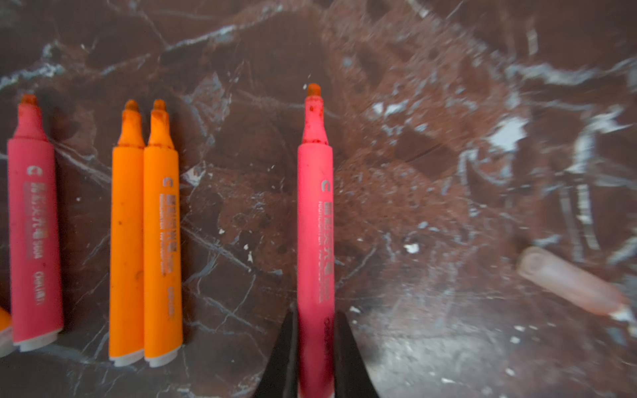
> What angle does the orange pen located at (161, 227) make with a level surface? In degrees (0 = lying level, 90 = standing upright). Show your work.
Ends: upper (159, 99); lower (163, 365)
Axis, lower to upper (right, down, forward): x=-0.08, y=-0.99, z=0.09
Up: x=-0.02, y=-0.08, z=-1.00
Result: 1 deg
